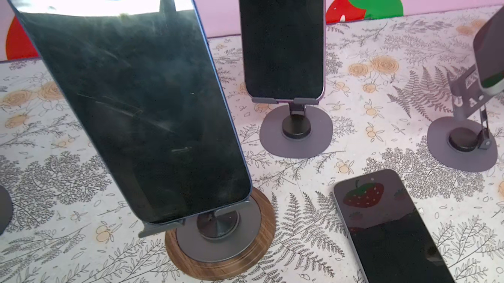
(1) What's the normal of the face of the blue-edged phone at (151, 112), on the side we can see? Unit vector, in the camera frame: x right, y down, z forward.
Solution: [0.06, 0.12, -0.99]
